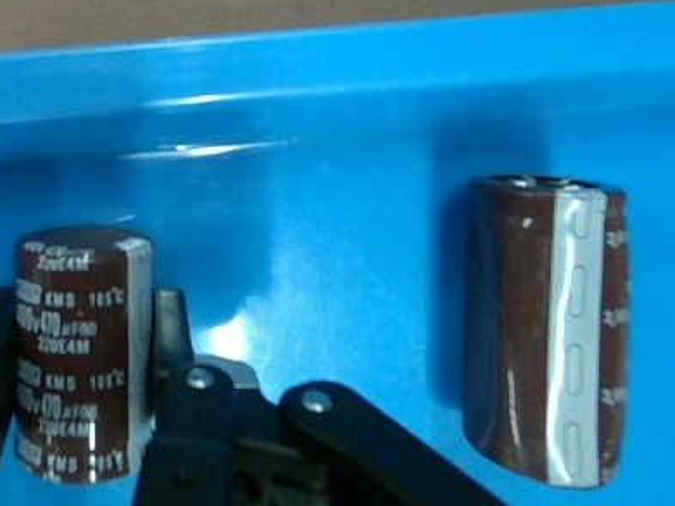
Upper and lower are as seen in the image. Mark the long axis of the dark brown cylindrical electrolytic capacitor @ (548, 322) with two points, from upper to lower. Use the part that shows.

(550, 177) and (547, 482)

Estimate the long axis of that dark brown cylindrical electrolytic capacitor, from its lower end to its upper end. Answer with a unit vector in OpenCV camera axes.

x=0.04, y=-0.98, z=-0.21

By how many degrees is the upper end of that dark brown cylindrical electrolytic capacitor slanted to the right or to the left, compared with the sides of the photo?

0°

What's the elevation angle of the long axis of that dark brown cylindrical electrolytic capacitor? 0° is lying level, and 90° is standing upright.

0°

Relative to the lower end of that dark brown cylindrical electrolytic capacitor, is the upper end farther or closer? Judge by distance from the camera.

closer

